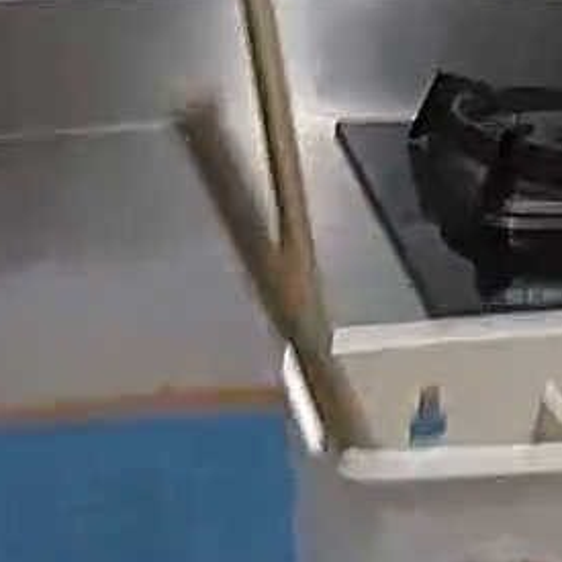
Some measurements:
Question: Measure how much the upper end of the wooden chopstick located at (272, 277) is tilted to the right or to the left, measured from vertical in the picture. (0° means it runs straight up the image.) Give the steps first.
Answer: Ends: upper (186, 105); lower (361, 450)
Result: Left by 27°

